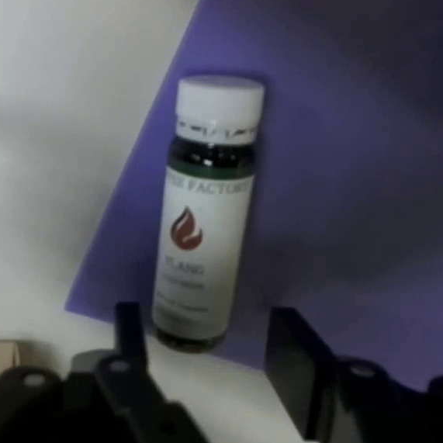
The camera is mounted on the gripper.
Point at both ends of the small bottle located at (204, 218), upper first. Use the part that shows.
(220, 76) and (188, 352)
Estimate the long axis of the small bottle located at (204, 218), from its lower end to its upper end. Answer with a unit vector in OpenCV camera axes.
x=0.11, y=-0.95, z=-0.29
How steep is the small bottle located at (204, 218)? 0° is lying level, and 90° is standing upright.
6°.
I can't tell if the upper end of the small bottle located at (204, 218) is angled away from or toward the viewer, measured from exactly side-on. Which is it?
Toward.
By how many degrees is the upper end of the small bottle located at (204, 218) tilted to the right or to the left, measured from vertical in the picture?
Right by 6°.
